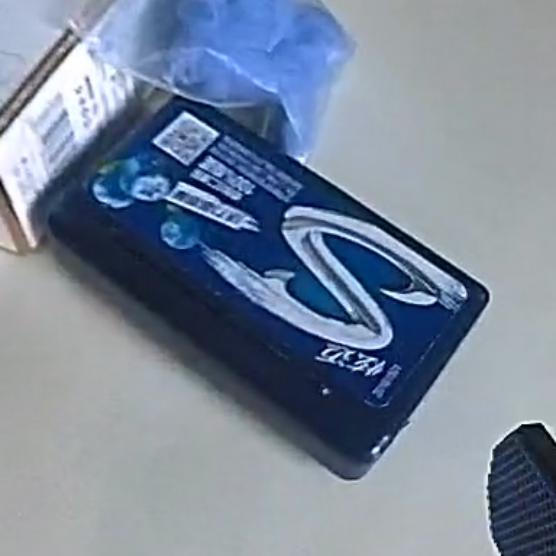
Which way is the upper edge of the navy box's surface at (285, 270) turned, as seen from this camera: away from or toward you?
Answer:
away
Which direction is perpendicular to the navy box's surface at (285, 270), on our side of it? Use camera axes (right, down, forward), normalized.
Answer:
x=0.08, y=-0.47, z=-0.88
